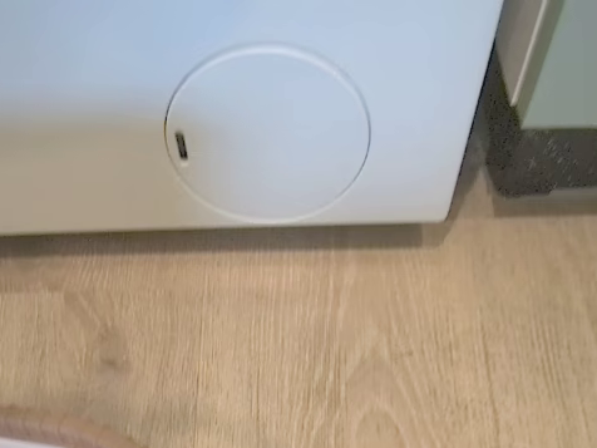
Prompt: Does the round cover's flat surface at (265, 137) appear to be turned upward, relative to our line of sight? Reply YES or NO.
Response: NO

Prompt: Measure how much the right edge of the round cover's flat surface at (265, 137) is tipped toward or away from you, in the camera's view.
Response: 1 degree away from me

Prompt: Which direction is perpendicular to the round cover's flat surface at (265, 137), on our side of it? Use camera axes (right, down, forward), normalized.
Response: x=0.03, y=0.75, z=-0.66

